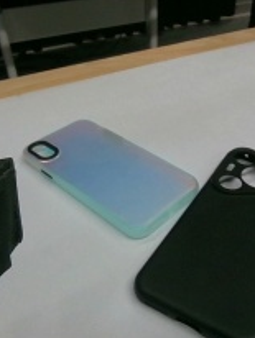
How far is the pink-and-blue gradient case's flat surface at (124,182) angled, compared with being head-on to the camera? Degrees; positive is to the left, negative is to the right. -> 2
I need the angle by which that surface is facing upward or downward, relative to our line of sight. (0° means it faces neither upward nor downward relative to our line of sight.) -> 47° up
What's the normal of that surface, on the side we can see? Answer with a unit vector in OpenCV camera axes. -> (-0.02, -0.75, -0.66)
